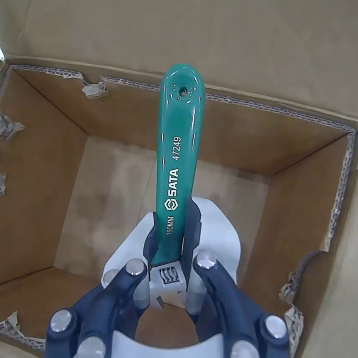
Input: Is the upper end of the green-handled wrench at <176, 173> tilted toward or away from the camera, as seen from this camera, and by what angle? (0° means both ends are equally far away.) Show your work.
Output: Ends: upper <187, 64>; lower <166, 266>
Axis, lower to upper (right, down, forward): x=0.11, y=-0.98, z=-0.19
Result: Toward the camera by 12 deg
